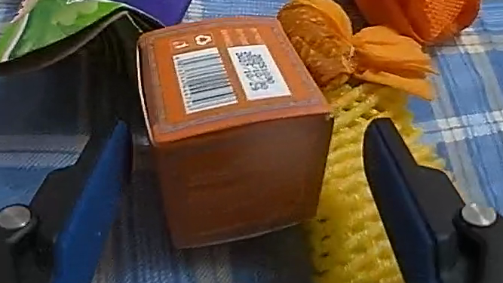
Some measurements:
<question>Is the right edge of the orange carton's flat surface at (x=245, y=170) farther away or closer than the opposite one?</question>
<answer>Farther away</answer>
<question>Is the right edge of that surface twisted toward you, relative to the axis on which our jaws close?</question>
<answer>No</answer>
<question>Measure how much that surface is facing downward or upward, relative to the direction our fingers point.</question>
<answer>12° downward</answer>
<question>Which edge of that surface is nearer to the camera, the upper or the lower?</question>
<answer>The upper edge</answer>
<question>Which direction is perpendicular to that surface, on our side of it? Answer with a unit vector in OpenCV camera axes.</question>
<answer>(0.25, 0.67, -0.69)</answer>
